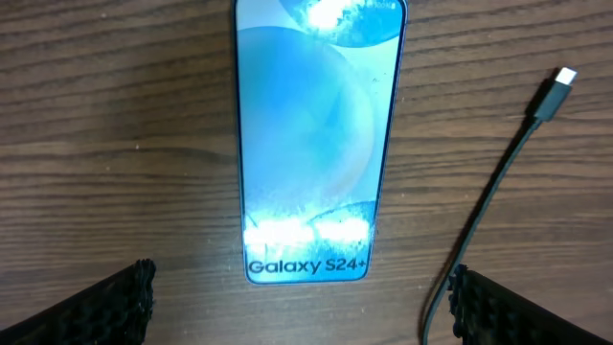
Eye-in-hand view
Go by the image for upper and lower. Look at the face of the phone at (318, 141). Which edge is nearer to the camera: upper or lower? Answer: upper
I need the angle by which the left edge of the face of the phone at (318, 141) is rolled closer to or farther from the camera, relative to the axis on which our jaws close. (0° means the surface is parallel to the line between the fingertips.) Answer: closer by 6 degrees
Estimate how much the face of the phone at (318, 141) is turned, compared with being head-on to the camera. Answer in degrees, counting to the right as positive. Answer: 8
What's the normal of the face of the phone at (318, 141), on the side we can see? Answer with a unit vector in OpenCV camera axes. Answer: [0.10, 0.40, -0.91]
